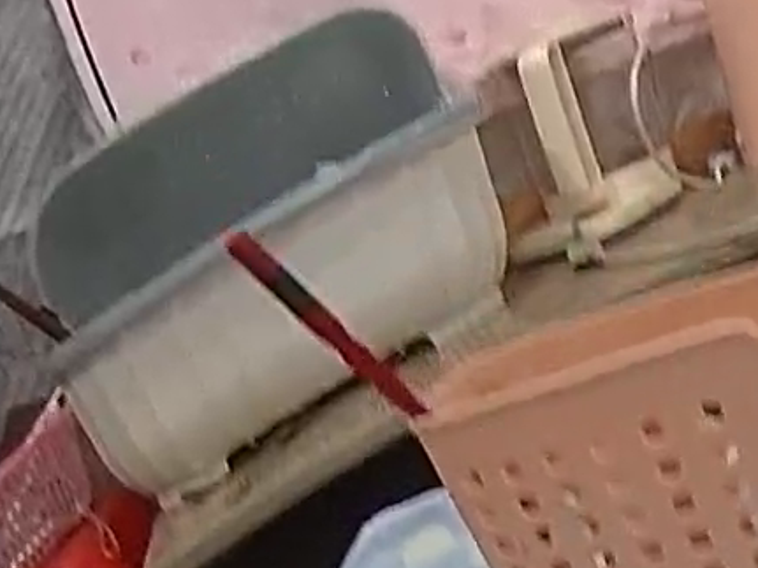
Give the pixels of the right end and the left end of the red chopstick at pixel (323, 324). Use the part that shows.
(422, 415) and (228, 233)

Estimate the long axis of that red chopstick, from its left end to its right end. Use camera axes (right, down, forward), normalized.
x=0.71, y=0.68, z=0.17

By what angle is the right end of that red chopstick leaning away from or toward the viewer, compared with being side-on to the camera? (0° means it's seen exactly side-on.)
9 degrees away

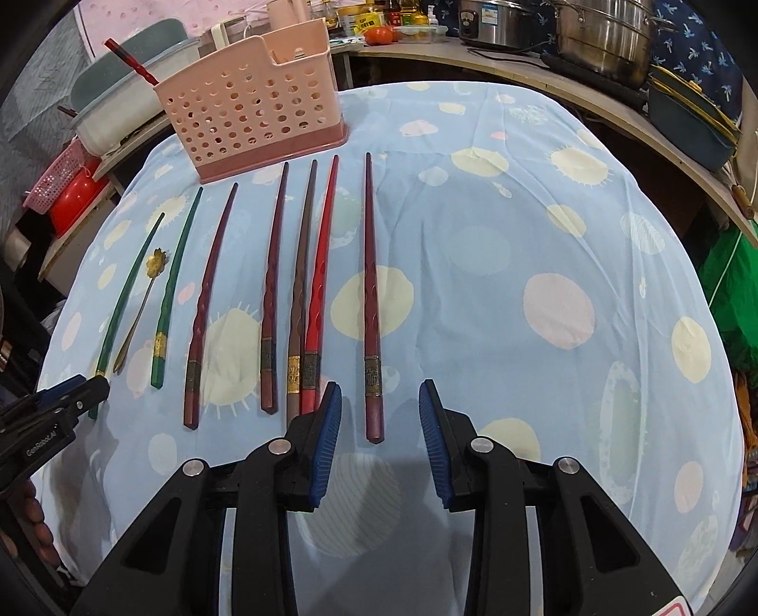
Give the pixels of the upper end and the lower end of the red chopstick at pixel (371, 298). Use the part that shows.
(368, 153) and (375, 443)

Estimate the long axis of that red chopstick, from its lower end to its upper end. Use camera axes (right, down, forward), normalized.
x=-0.03, y=-0.84, z=0.54

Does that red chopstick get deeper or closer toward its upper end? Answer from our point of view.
Deeper

